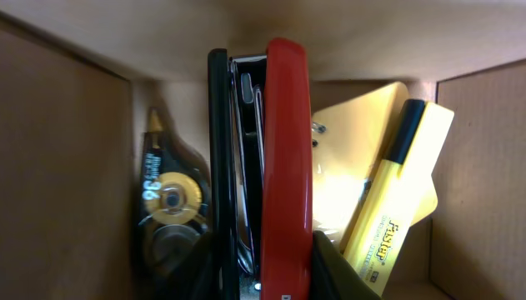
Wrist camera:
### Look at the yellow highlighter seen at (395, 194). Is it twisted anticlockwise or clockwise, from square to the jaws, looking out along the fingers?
Clockwise

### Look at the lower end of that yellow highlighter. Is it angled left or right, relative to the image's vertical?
Left

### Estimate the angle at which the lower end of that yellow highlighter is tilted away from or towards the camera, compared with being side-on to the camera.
Away from the camera by 4 degrees

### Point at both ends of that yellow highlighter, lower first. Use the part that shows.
(359, 284) and (432, 102)

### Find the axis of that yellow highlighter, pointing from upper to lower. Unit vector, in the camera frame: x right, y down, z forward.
[-0.33, 0.94, 0.08]

